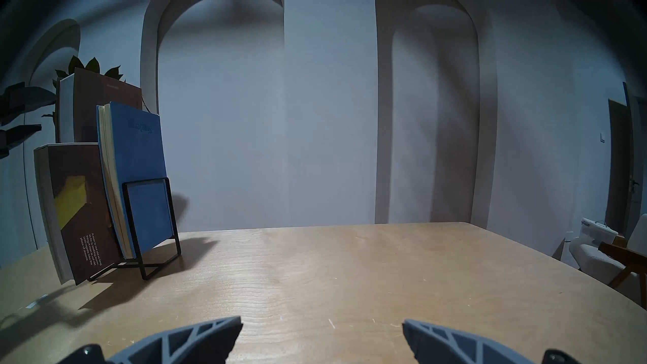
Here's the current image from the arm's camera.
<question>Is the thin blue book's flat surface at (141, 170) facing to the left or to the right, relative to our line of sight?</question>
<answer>To the right.</answer>
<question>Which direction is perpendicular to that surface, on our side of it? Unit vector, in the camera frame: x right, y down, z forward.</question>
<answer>x=1.00, y=-0.04, z=0.09</answer>
